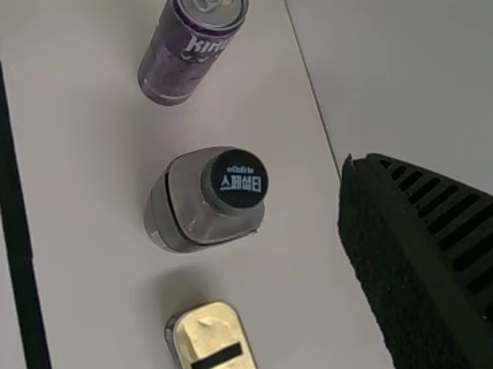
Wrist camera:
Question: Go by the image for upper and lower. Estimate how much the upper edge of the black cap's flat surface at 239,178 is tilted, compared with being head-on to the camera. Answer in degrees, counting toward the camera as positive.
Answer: -14

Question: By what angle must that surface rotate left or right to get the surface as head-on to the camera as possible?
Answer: turn it left by 20°

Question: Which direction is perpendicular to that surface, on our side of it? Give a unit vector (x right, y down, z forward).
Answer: x=0.35, y=-0.22, z=-0.91

